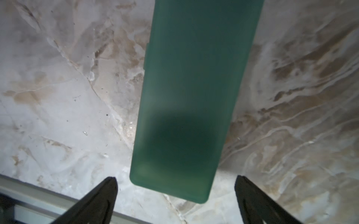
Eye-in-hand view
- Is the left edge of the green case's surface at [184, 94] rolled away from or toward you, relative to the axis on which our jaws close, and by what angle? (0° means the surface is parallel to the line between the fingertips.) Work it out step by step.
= Normal (right, down, forward): [-0.08, 0.16, -0.98]
Line between the fingertips: [1.00, 0.01, 0.02]
Result: Away by 6°.
